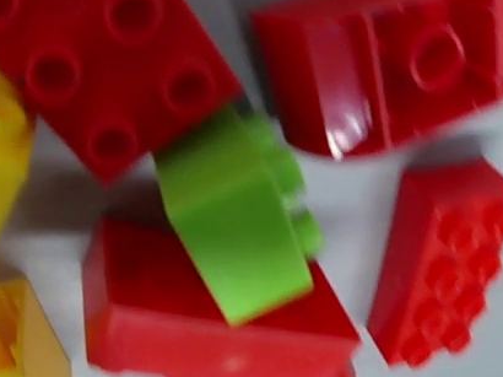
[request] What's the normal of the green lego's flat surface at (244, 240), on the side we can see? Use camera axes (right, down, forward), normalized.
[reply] x=0.28, y=0.50, z=-0.82
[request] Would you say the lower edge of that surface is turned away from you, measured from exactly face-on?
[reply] yep
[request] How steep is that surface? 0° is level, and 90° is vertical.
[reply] 1°
